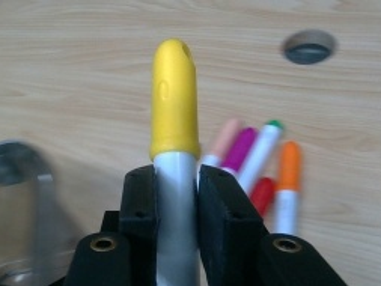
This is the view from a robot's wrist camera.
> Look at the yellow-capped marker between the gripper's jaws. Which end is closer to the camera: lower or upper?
lower
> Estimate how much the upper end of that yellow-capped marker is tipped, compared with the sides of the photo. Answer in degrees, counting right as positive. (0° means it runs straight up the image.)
0
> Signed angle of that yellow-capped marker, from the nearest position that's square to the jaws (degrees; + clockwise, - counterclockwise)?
1
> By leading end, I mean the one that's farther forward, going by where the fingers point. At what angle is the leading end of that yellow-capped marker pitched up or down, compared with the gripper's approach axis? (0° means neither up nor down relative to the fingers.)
60 degrees up
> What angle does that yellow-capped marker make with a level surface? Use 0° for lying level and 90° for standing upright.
16 degrees
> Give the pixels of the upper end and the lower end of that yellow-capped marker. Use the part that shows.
<175, 39> and <174, 158>
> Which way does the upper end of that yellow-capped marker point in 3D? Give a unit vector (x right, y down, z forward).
(-0.01, -0.95, 0.32)
